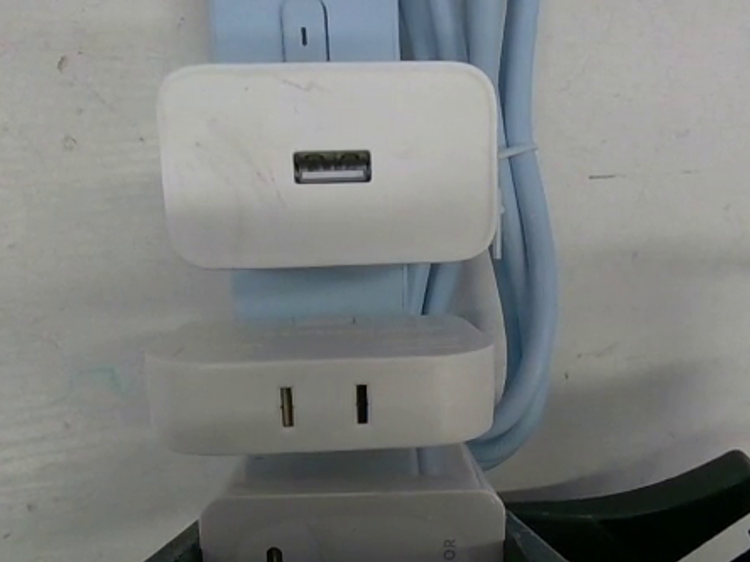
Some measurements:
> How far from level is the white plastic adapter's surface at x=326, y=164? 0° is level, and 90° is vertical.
11°
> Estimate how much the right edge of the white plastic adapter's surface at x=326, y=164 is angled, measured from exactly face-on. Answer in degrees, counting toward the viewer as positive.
0
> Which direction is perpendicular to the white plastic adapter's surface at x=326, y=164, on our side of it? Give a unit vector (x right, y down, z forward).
x=0.07, y=0.00, z=-1.00
